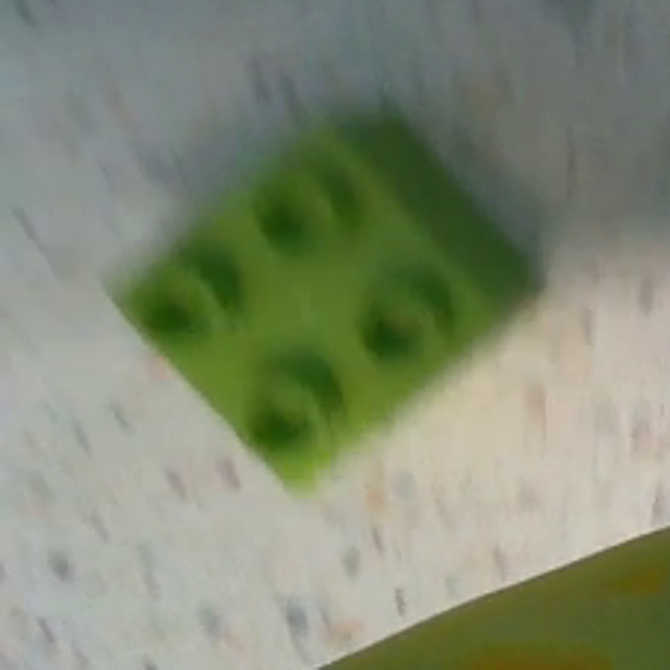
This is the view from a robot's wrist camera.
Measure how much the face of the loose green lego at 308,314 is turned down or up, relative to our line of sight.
14° down
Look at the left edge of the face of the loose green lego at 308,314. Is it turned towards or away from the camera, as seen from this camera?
Away from the camera
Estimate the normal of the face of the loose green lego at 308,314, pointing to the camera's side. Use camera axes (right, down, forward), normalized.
x=-0.37, y=0.25, z=-0.90
